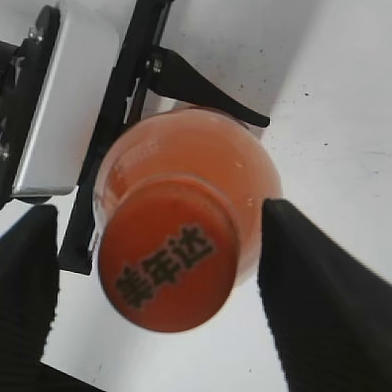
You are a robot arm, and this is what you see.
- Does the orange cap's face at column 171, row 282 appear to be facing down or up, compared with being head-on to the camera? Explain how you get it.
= Normal (right, down, forward): (0.02, 0.30, -0.95)
Result: Down.
